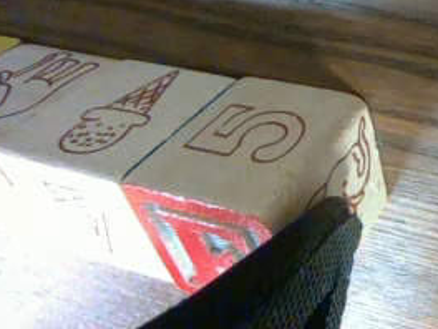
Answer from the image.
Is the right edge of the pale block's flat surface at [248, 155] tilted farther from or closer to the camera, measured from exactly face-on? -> Closer
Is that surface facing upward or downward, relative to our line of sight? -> Up
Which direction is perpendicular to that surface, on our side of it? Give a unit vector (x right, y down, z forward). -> x=-0.33, y=-0.71, z=-0.63
